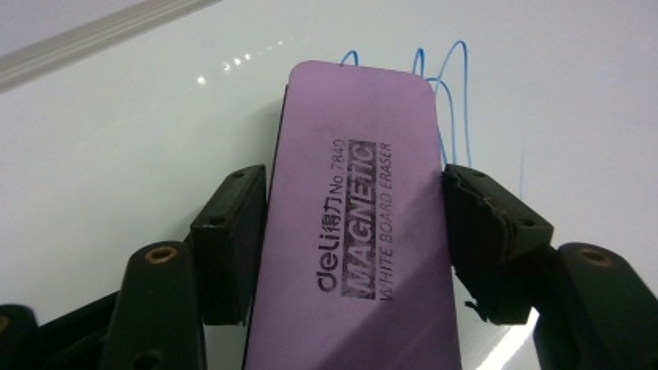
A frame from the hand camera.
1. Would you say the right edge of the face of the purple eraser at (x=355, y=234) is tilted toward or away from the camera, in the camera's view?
Away
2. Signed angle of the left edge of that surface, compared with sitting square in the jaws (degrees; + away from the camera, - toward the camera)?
-4
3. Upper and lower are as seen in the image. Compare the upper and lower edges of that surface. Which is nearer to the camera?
Lower
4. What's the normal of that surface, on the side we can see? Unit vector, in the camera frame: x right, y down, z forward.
(0.09, -0.41, -0.91)
